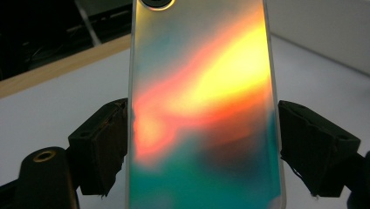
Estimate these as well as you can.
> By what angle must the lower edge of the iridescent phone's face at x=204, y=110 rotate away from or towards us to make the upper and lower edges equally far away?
Turn it away from us by 4 deg
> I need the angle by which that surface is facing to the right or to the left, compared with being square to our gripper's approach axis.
0 deg
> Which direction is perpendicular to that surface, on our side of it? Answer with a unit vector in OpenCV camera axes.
(0.00, -0.09, -1.00)
